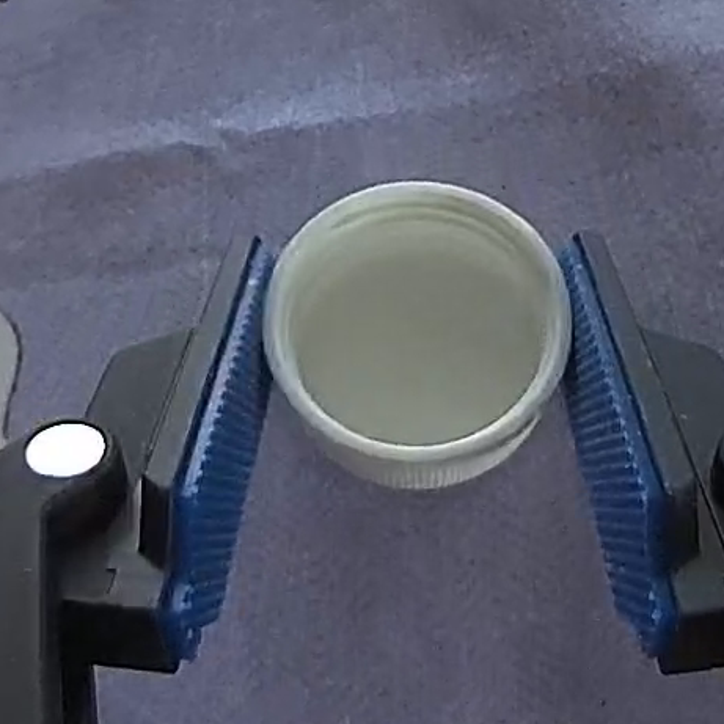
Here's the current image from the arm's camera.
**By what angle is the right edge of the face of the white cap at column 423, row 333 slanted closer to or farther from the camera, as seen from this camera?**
closer by 6°

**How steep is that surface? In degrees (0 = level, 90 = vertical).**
5°

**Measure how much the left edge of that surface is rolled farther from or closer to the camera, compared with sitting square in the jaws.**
farther by 7°

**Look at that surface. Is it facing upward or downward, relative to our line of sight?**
up

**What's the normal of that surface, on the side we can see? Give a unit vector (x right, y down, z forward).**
[-0.16, -0.24, -0.96]

